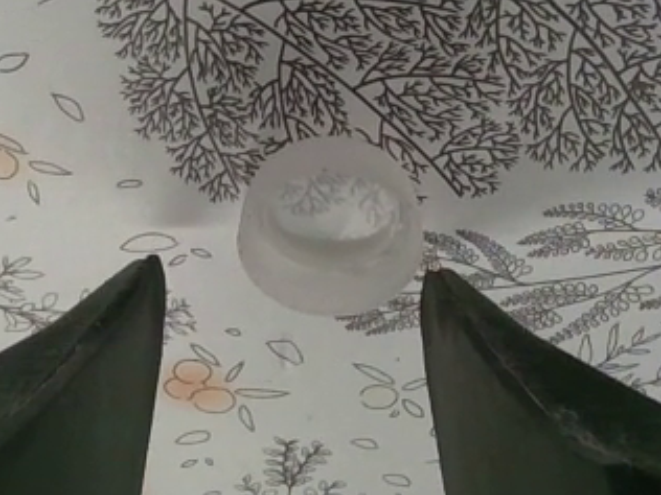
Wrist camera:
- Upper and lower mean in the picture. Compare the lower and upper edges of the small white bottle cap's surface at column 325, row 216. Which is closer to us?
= upper
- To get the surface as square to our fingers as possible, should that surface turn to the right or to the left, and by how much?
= turn it 3° right
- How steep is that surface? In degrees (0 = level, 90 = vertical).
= 6°
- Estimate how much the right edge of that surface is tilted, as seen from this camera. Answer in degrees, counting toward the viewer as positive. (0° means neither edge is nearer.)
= 2
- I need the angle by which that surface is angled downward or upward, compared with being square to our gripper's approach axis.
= 22° up
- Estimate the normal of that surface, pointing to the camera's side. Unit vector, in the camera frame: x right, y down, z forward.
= x=-0.02, y=0.54, z=-0.84
